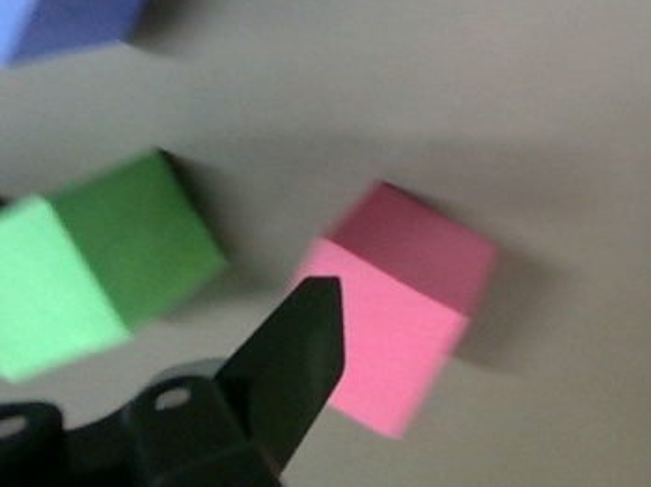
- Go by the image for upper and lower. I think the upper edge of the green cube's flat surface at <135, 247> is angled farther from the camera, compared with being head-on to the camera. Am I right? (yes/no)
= Yes
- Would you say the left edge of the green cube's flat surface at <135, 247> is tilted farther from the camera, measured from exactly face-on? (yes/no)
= No
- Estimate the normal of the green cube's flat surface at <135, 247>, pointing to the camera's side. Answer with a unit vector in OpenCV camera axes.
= x=0.75, y=-0.34, z=-0.57
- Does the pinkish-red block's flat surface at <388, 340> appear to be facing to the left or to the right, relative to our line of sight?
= To the left
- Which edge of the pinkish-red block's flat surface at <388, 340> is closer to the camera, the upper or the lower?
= The upper edge
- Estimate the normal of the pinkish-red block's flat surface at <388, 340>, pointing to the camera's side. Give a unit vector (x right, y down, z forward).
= x=-0.37, y=0.40, z=-0.84
